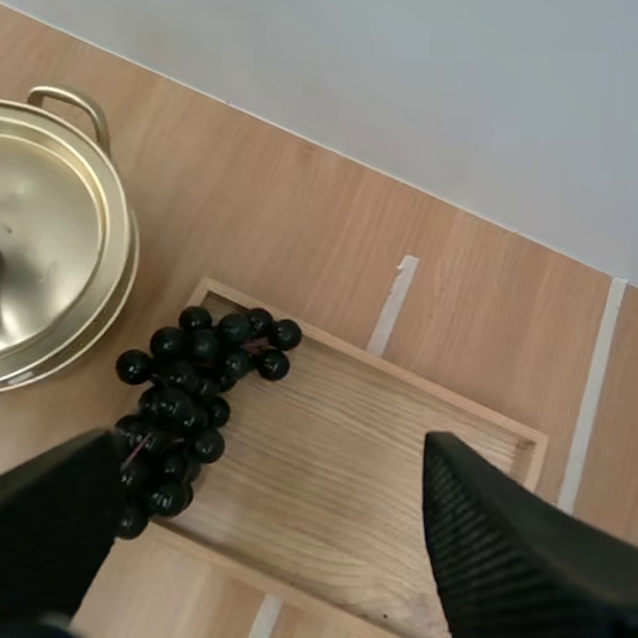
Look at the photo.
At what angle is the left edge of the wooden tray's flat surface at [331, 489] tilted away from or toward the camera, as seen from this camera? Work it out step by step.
Normal (right, down, forward): [0.10, -0.28, -0.95]
Result: 7 deg toward.
